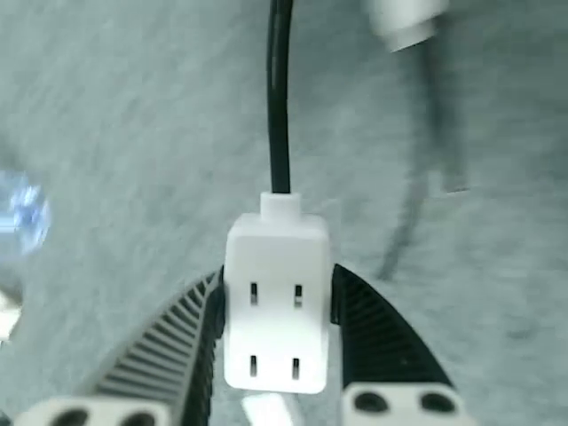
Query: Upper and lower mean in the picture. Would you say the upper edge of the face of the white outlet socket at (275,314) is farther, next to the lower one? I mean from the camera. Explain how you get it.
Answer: Normal (right, down, forward): [-0.09, 0.19, -0.98]
Result: no
